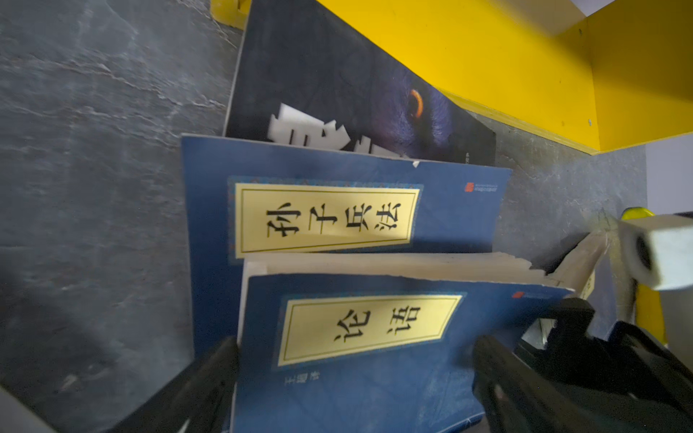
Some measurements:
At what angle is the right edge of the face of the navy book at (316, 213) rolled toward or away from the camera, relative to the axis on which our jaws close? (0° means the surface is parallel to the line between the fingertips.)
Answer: Away by 27°
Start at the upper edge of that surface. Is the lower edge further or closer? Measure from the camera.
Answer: Further
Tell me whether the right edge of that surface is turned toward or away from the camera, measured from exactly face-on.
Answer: Away
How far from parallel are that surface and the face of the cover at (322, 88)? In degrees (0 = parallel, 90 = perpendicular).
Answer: 14°
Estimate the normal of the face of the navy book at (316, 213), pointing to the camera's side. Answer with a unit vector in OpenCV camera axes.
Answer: x=0.45, y=0.30, z=-0.84
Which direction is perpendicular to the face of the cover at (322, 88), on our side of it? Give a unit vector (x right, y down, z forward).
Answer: x=0.55, y=0.08, z=-0.83
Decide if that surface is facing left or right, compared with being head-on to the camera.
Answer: Right
